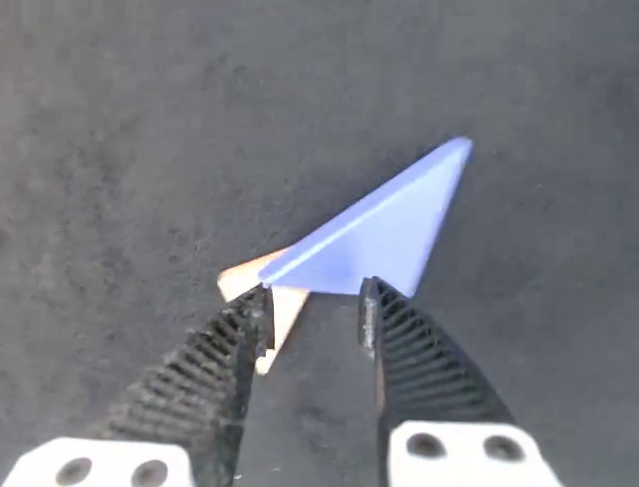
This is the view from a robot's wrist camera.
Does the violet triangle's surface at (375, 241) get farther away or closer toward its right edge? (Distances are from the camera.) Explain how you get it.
Normal (right, down, forward): x=0.19, y=0.40, z=-0.90
Result: Farther away.
